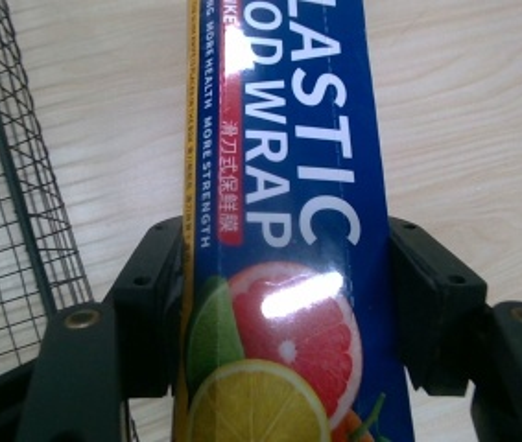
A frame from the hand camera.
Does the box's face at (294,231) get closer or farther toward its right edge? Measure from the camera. Farther
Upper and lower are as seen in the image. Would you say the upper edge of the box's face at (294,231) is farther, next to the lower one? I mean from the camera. Yes
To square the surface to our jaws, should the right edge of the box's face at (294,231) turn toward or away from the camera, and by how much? Turn it 12° toward the camera
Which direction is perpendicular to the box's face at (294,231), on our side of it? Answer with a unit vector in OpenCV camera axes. [0.25, -0.30, -0.92]
